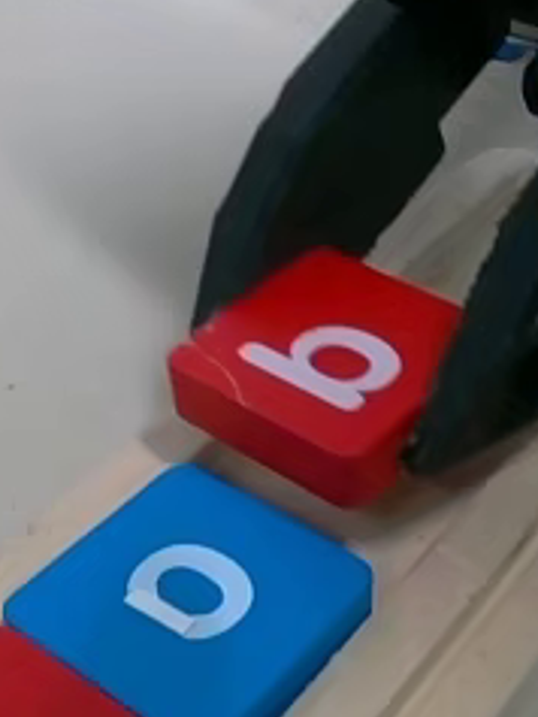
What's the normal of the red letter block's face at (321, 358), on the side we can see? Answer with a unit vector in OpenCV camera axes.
[-0.08, -0.76, -0.65]

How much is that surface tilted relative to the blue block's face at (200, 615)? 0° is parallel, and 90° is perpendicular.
5 degrees

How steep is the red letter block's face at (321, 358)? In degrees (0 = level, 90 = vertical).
3 degrees

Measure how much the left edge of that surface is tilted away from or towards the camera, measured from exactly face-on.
away by 5 degrees

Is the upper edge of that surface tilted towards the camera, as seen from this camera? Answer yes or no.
no

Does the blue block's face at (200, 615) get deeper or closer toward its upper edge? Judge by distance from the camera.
deeper

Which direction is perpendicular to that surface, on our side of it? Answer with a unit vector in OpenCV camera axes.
[0.01, -0.77, -0.64]

